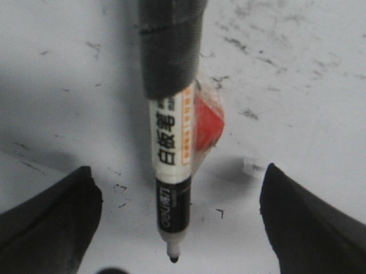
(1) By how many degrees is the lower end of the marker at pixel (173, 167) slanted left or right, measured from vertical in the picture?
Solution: Left by 1 degree
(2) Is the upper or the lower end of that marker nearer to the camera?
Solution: Upper
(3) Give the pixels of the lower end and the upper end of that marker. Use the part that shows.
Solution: (172, 262) and (173, 81)
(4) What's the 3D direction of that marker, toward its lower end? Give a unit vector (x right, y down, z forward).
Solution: x=-0.02, y=0.85, z=0.53
